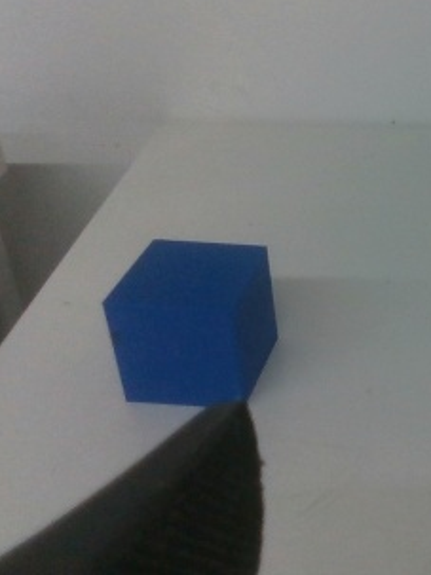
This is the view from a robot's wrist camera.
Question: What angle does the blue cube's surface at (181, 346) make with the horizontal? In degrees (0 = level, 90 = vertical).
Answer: 89°.

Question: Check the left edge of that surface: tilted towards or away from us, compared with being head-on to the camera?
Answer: Away.

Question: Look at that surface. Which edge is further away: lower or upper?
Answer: Lower.

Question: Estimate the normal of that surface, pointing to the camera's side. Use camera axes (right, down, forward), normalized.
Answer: x=-0.32, y=0.55, z=-0.77

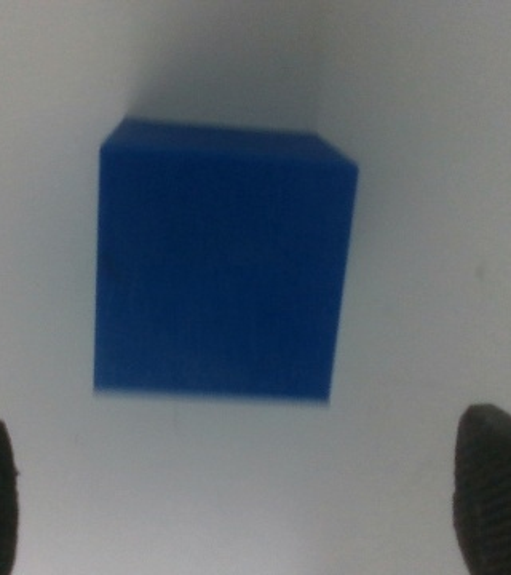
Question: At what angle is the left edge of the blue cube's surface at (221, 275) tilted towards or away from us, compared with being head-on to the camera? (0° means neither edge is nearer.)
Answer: Towards by 3°.

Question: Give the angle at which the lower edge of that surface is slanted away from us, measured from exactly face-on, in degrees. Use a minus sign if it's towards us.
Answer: 16

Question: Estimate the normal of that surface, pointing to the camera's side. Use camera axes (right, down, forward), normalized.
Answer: x=0.09, y=0.29, z=-0.95

